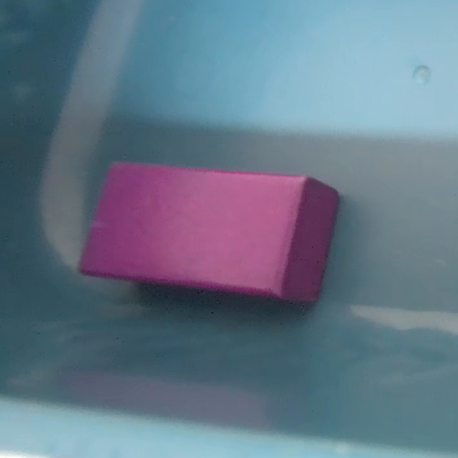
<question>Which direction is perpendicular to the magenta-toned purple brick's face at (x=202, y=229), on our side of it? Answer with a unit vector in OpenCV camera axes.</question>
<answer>(-0.69, -0.22, -0.69)</answer>
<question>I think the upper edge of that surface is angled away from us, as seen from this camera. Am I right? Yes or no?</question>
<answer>Yes</answer>
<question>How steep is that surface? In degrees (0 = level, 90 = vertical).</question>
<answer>0 deg</answer>
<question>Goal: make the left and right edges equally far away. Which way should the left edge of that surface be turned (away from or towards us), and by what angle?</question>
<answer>Turn it 47 deg towards us</answer>
